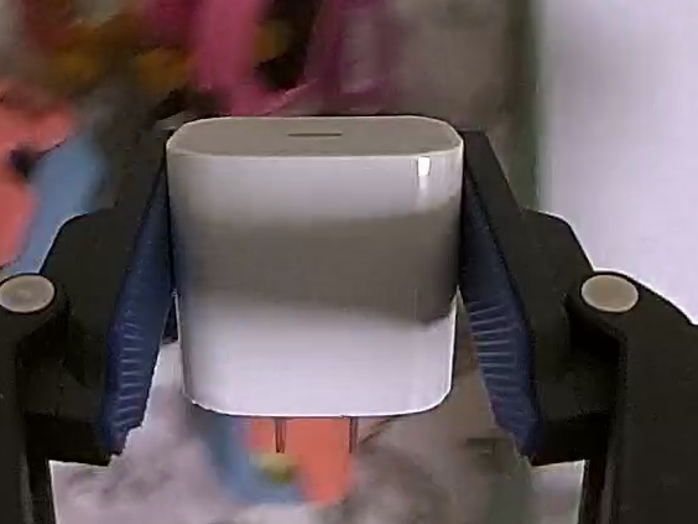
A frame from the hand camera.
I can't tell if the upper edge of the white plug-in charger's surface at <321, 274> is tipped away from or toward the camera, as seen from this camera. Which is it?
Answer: toward
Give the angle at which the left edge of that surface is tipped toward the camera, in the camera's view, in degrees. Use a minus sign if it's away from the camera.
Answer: 1
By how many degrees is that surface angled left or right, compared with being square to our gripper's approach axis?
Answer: 1 degree left
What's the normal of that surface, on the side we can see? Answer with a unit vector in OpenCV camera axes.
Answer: (0.05, 0.43, -0.90)
